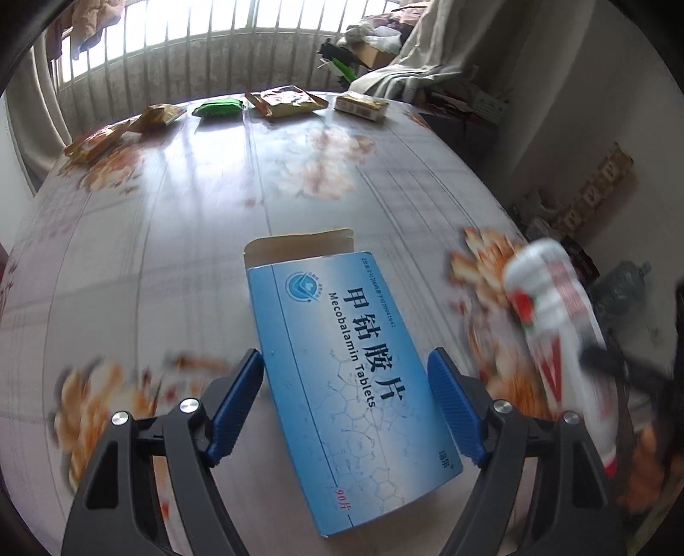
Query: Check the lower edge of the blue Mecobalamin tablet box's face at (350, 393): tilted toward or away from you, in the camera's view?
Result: Toward
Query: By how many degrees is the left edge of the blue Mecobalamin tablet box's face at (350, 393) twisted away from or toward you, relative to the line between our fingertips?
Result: Toward by 6 degrees
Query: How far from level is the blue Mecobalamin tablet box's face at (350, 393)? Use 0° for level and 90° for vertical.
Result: 4 degrees
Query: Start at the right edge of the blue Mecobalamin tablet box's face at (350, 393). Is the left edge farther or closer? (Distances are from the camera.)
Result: Closer
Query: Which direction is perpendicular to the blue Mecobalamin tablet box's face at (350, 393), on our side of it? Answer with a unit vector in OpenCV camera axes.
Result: [0.12, -0.58, -0.80]
